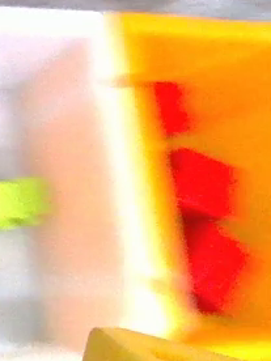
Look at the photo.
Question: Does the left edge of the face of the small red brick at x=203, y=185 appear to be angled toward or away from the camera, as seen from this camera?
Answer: toward

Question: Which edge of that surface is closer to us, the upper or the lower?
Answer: lower

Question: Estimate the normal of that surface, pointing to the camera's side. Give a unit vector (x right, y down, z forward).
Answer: [0.65, -0.19, -0.74]

